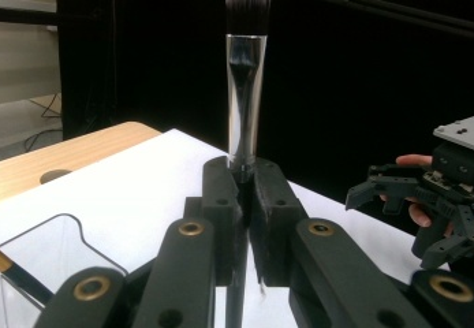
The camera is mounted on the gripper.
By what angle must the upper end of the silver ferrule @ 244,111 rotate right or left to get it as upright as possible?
turn it 15 degrees right

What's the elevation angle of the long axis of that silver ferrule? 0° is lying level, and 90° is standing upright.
75 degrees

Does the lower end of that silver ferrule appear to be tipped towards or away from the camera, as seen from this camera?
away from the camera

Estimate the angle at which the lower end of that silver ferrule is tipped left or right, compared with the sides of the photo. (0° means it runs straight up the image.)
2 degrees left

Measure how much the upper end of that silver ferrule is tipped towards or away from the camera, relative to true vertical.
5 degrees towards the camera

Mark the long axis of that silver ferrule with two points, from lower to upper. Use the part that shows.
241,182 and 247,34

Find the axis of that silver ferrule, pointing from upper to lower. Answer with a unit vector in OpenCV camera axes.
(-0.02, 0.86, 0.51)

